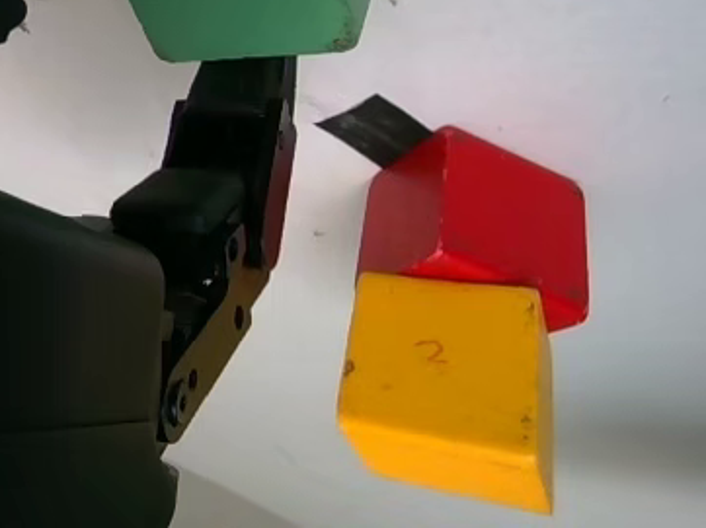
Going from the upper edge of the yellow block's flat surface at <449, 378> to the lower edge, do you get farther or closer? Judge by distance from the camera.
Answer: Closer
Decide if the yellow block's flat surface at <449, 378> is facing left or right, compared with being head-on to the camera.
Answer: Left
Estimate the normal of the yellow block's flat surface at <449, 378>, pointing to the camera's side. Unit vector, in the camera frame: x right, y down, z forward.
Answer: x=-0.26, y=-0.45, z=-0.86
